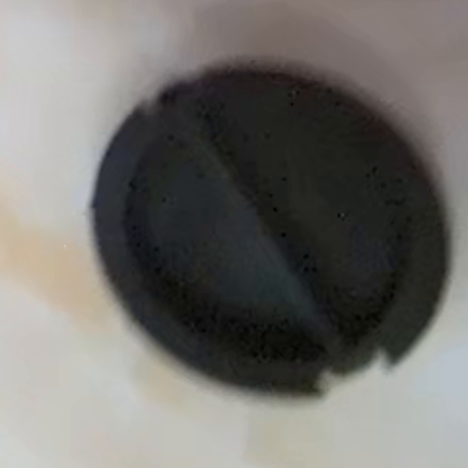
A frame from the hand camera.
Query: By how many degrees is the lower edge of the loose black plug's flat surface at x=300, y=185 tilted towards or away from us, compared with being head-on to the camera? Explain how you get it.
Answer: Normal (right, down, forward): x=-0.06, y=0.12, z=-0.99
Result: Away from us by 5°.
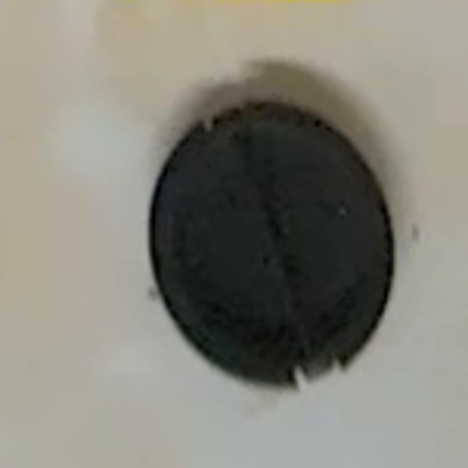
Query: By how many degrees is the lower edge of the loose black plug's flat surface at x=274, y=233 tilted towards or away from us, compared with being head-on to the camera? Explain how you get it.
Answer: Normal (right, down, forward): x=-0.16, y=0.09, z=-0.98
Result: Away from us by 5°.
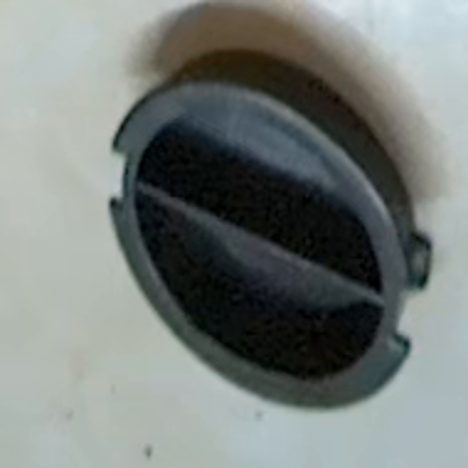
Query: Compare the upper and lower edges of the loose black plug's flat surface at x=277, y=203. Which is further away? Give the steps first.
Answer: Normal (right, down, forward): x=-0.38, y=0.63, z=-0.68
Result: The lower edge.
